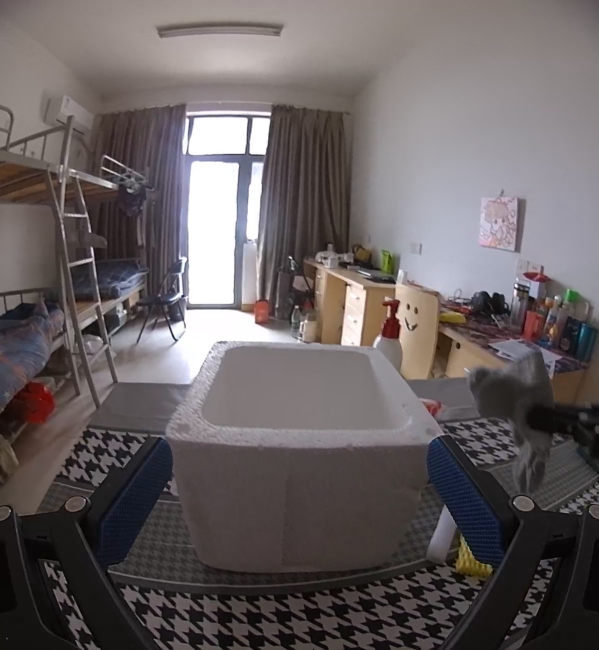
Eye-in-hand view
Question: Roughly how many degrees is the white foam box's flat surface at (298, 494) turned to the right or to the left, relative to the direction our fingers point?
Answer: 4° right.

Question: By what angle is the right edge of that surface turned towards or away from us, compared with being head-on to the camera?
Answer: 7° away.

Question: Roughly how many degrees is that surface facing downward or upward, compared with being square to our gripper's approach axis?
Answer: 6° down.

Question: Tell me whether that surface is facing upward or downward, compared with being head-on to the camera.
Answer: Down.

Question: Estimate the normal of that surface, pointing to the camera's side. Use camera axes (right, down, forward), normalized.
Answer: (0.08, 0.29, -0.95)

